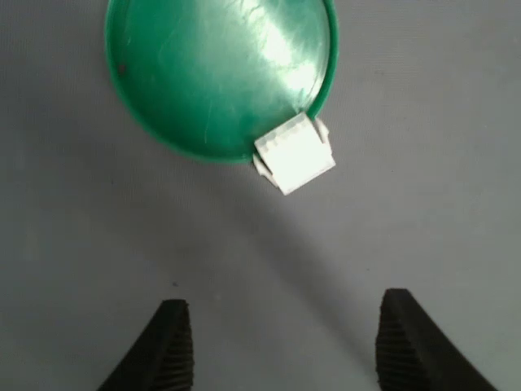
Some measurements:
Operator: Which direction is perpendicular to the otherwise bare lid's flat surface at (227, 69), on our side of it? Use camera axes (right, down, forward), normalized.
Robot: [0.10, 0.22, -0.97]
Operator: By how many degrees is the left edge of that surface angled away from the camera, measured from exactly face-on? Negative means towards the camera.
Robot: -2
